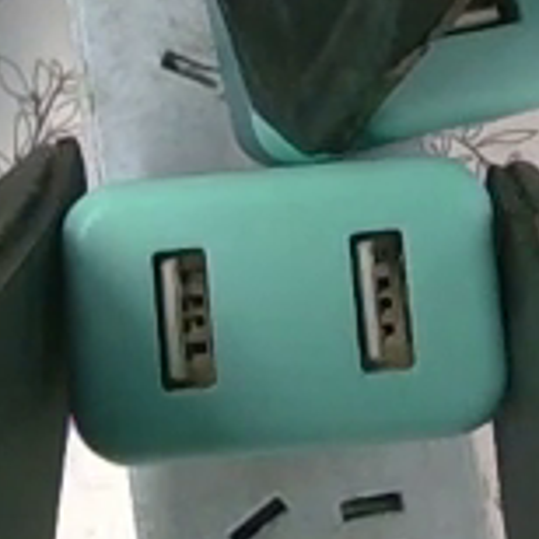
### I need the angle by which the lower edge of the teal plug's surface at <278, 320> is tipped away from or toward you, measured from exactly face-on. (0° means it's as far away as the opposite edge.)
7° away

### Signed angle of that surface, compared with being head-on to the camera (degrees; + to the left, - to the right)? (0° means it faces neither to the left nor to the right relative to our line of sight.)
1

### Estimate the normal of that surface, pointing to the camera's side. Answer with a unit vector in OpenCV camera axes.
(-0.03, 0.08, -1.00)

